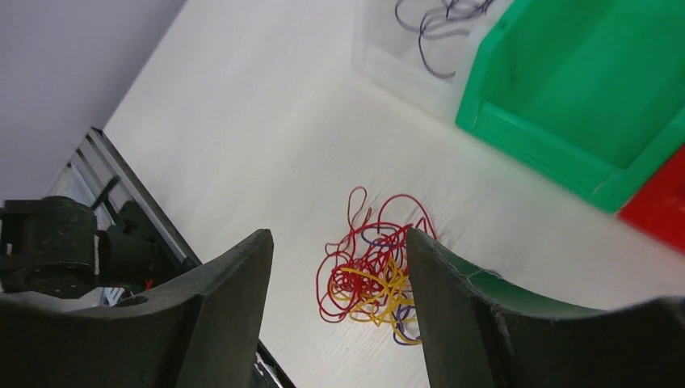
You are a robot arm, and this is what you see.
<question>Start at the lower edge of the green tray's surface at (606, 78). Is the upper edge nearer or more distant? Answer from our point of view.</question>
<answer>More distant.</answer>
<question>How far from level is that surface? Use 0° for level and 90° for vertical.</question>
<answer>1°.</answer>
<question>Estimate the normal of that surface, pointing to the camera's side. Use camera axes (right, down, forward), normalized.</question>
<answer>x=-0.45, y=-0.27, z=-0.85</answer>
